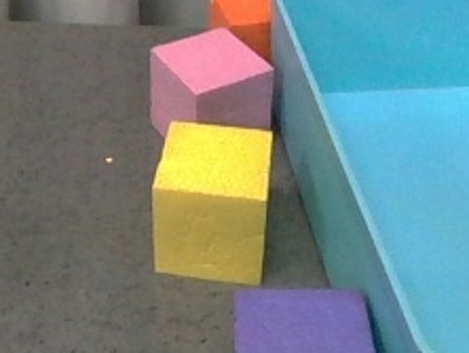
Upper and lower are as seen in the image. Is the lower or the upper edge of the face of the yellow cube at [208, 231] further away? The lower edge.
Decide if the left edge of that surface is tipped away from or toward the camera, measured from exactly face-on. Away from the camera.
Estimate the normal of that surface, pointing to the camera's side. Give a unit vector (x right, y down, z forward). x=-0.11, y=0.65, z=-0.75
